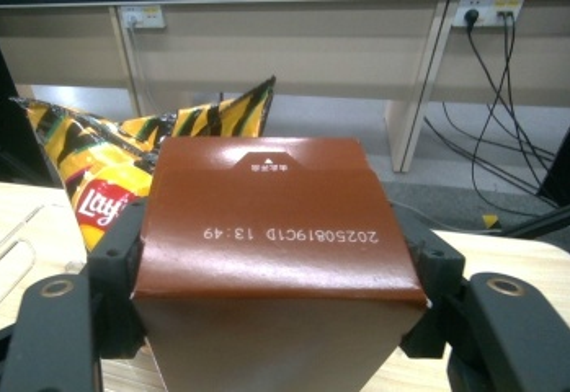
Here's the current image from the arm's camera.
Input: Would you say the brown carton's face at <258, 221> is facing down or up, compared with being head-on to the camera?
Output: up
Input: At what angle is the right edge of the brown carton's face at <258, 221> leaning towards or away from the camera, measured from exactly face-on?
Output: 5 degrees away
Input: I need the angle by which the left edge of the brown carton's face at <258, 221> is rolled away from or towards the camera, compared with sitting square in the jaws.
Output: 0 degrees
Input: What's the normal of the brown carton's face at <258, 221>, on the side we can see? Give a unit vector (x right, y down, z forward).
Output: (0.12, -0.71, -0.69)
